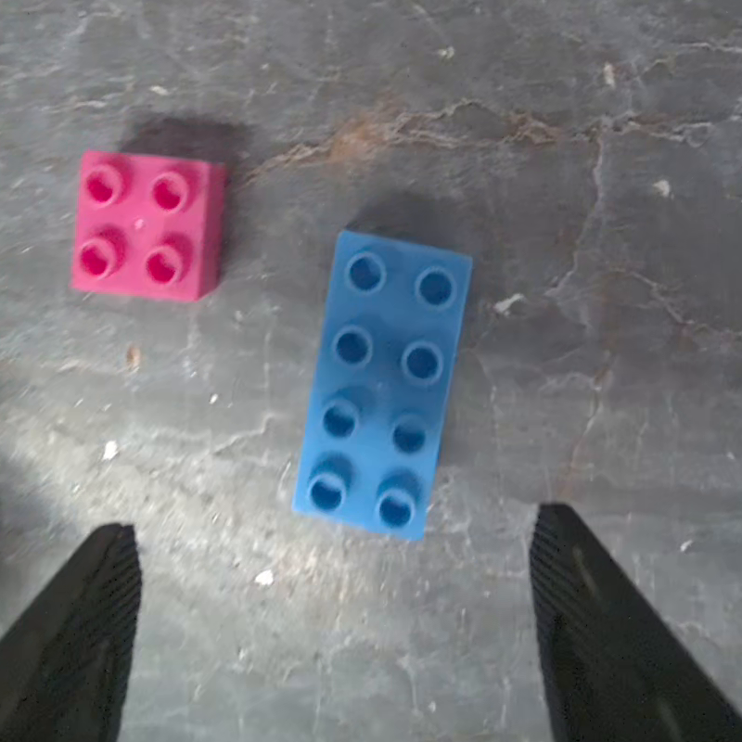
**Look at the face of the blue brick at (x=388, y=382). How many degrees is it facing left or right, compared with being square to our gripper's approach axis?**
left by 7 degrees

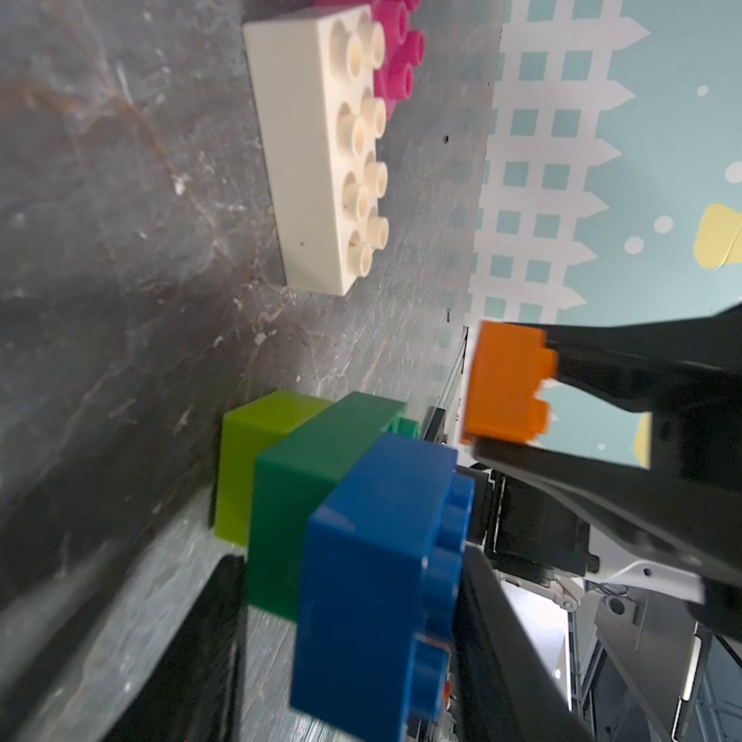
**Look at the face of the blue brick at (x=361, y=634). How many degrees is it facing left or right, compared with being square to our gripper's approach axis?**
left by 16 degrees

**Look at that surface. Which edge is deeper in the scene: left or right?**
left

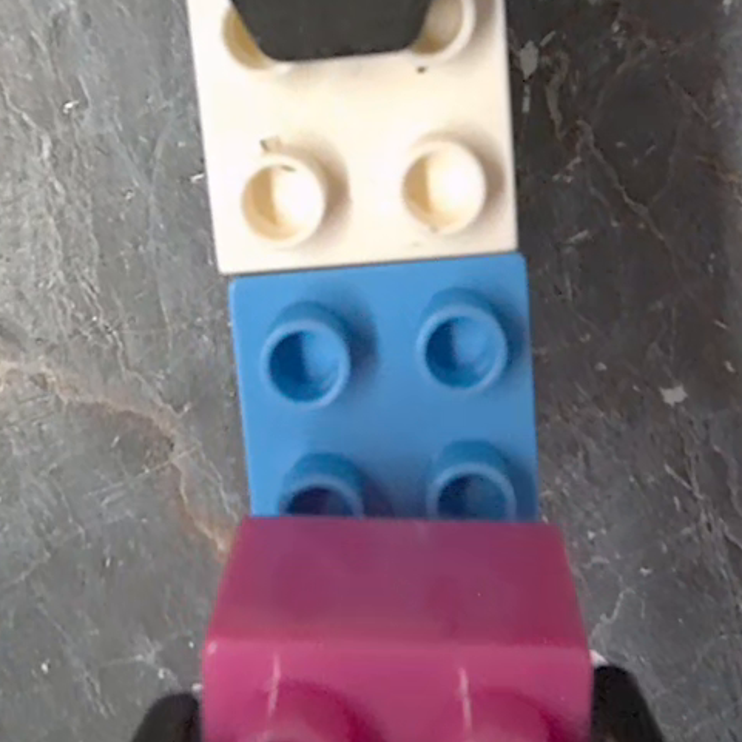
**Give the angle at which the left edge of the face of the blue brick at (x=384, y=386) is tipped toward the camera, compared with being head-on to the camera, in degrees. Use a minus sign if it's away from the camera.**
1

